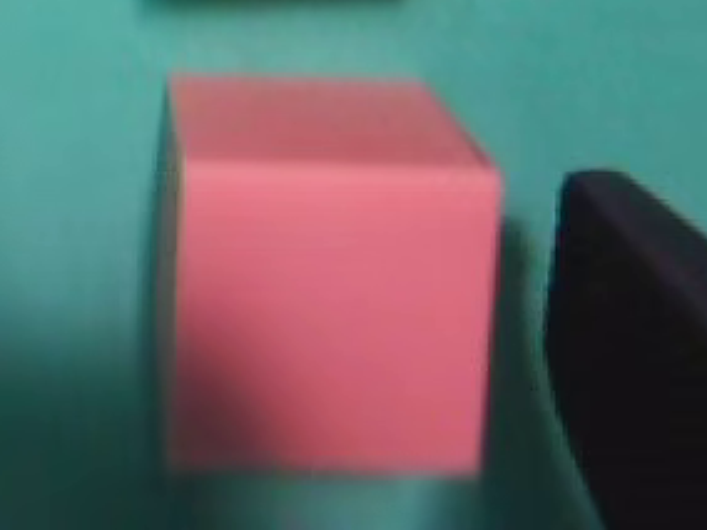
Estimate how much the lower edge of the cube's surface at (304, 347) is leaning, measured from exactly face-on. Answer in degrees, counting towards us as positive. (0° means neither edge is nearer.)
-27
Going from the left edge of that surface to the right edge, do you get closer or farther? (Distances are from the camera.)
farther
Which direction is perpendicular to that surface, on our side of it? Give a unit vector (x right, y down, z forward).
(0.22, 0.39, -0.90)
